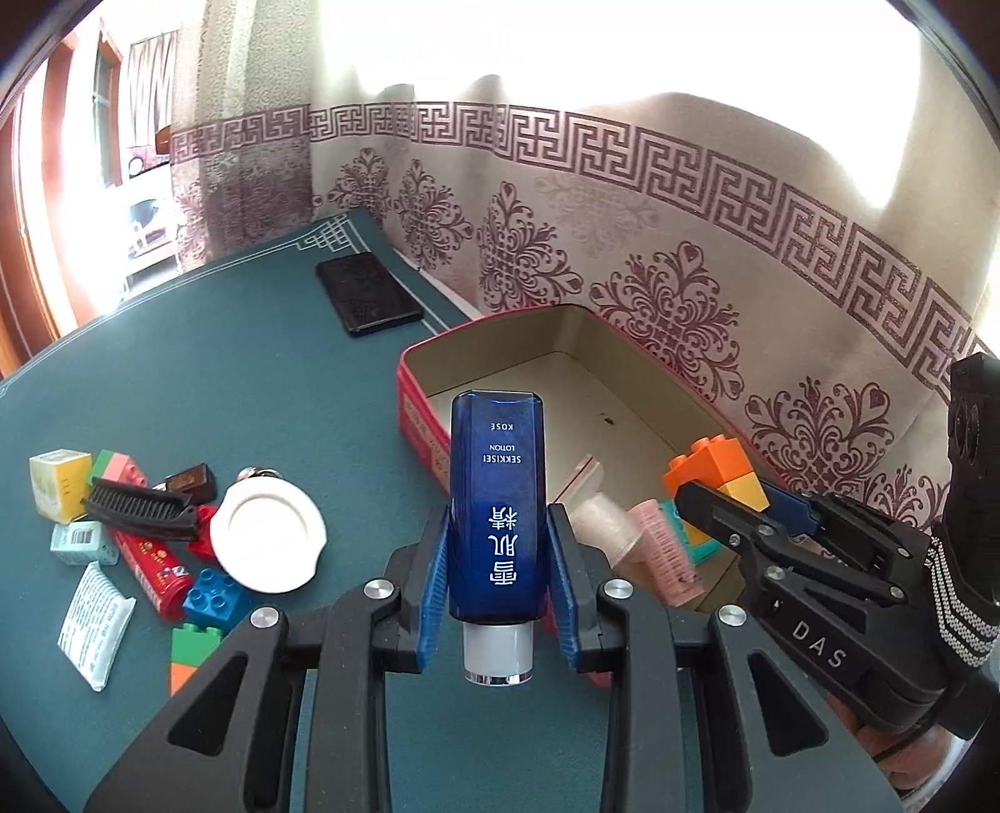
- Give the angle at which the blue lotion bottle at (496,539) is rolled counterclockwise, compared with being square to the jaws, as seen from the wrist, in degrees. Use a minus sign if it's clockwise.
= 0
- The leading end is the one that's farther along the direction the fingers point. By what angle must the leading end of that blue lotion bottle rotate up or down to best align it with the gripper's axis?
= turn it down by 61 degrees
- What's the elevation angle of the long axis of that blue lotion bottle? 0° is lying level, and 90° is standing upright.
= 28 degrees
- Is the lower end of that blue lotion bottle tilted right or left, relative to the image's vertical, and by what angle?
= left by 1 degree
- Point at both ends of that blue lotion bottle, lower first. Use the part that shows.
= (494,685) and (497,390)
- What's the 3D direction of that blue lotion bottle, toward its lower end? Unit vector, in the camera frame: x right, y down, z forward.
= x=-0.01, y=0.97, z=-0.26
